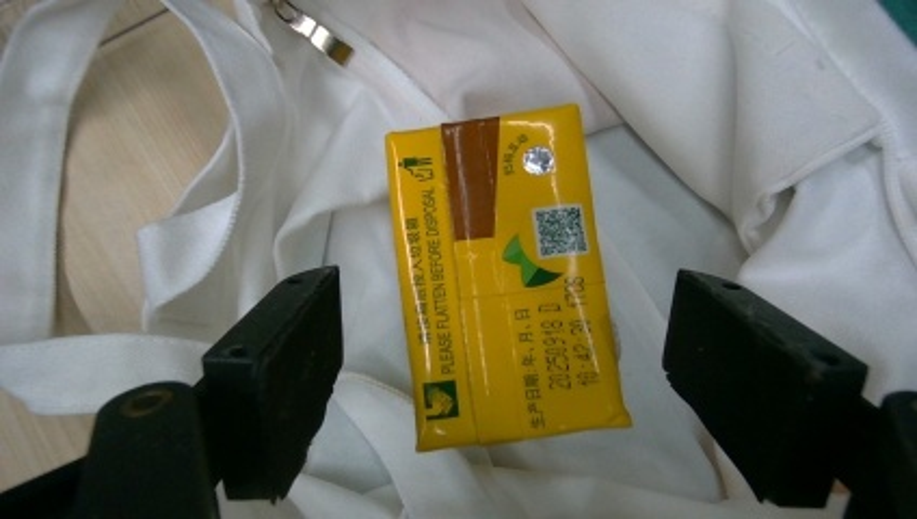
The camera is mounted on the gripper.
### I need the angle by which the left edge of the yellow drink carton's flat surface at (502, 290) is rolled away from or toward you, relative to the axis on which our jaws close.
4 degrees away from me

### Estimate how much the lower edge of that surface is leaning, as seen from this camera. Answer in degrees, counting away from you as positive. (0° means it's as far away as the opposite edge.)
-4

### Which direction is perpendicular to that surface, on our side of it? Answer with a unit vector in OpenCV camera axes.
x=-0.06, y=-0.13, z=-0.99

